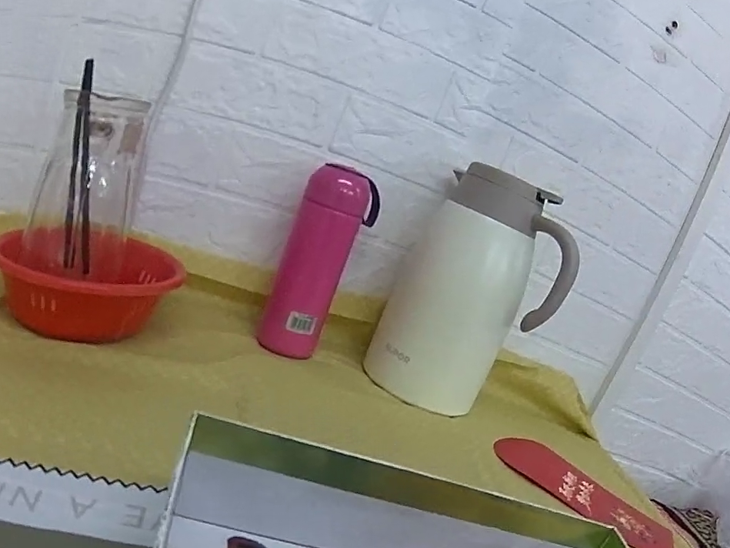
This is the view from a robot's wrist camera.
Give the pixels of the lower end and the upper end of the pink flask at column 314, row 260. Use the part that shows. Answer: column 281, row 355 and column 348, row 167
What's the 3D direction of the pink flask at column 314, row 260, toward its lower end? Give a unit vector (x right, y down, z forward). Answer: [-0.35, 0.93, 0.11]
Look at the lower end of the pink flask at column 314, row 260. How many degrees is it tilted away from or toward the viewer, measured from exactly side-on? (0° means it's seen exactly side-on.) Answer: Away by 7°
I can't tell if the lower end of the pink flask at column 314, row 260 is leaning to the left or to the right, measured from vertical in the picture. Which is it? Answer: Left
